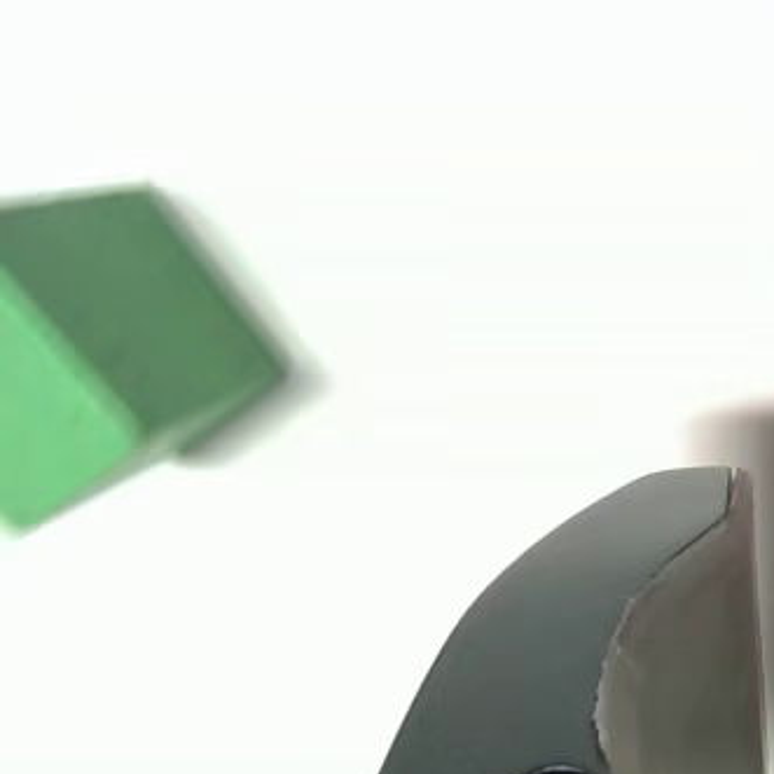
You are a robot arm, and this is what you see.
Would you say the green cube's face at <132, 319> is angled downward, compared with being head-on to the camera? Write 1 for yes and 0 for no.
0

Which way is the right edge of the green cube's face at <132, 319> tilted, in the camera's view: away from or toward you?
away

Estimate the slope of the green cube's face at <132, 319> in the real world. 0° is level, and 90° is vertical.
89°

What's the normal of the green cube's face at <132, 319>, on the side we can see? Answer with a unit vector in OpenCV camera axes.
[0.70, -0.43, -0.58]

